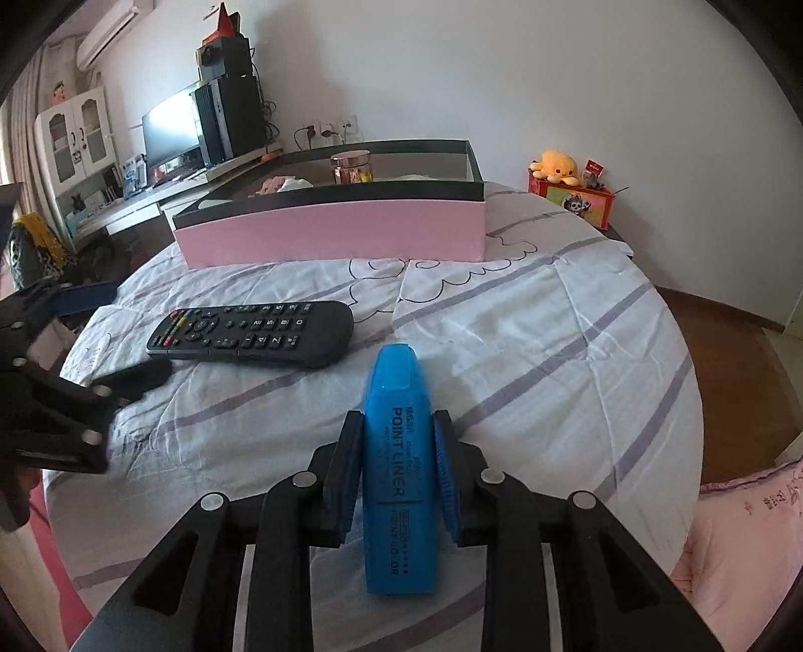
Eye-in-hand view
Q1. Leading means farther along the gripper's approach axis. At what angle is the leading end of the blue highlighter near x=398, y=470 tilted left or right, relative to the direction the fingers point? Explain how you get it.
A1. Ends: upper x=397, y=343; lower x=399, y=595
Axis, lower to upper (right, down, forward): (-0.01, -0.72, 0.69)
Fingers: (-0.02, -0.20, 0.98)
Result: 0°

